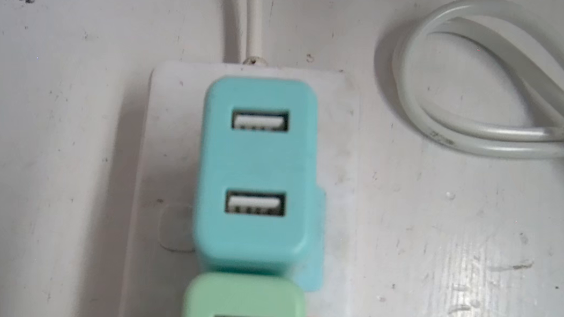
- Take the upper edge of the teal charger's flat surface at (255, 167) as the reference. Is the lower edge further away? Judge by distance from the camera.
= no
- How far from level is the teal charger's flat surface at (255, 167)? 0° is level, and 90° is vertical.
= 2 deg
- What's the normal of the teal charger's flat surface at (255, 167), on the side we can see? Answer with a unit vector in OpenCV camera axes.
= x=0.10, y=-0.45, z=-0.89
